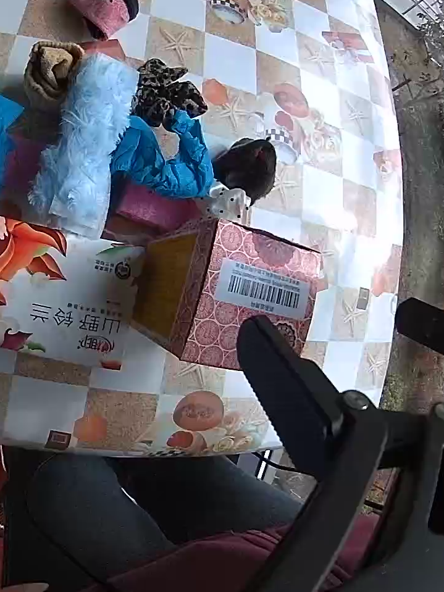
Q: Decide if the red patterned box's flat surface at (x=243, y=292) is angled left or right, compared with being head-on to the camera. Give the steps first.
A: Normal (right, down, forward): [0.47, 0.08, -0.88]
Result: Right.
